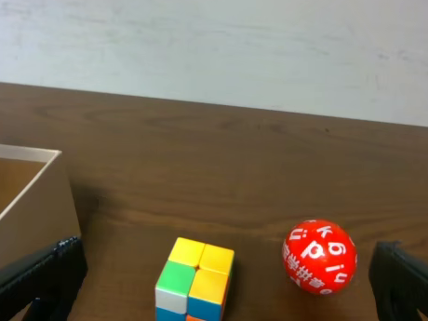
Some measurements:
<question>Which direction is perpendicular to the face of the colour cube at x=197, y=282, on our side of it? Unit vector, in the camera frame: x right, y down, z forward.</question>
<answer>(0.06, -0.84, -0.54)</answer>
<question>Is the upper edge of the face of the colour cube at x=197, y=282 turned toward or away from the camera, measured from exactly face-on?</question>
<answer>Away from the camera.</answer>
